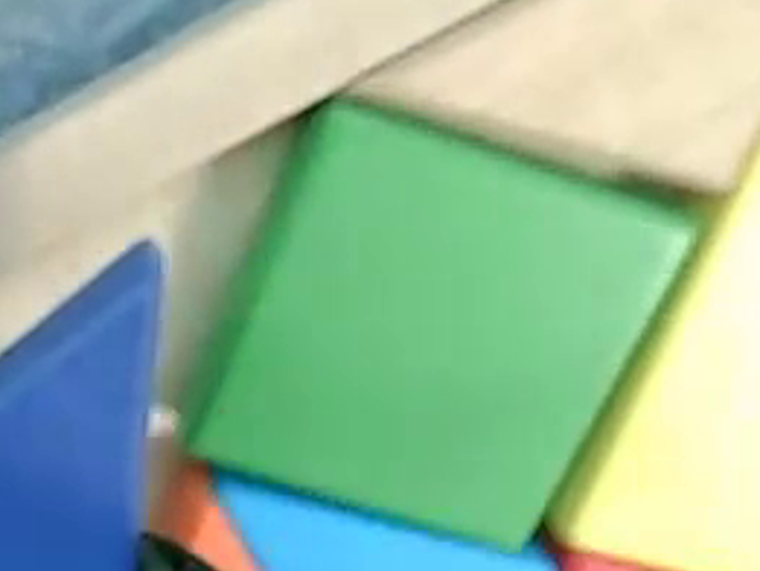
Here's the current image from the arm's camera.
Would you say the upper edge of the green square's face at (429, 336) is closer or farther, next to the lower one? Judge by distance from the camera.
closer
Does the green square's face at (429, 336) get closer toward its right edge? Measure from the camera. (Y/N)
N
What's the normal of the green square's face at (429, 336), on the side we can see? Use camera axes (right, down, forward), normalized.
(0.22, 0.32, -0.92)
